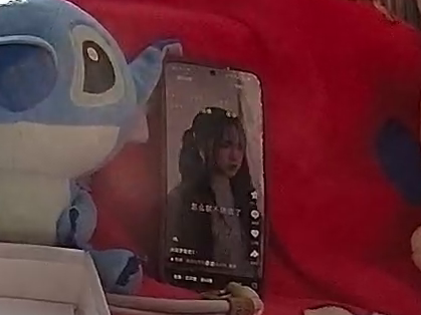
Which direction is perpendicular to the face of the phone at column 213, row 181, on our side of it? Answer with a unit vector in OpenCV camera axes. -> x=0.26, y=-0.23, z=-0.94
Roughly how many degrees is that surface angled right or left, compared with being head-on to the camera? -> 16° right
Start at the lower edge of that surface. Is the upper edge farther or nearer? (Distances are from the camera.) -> farther
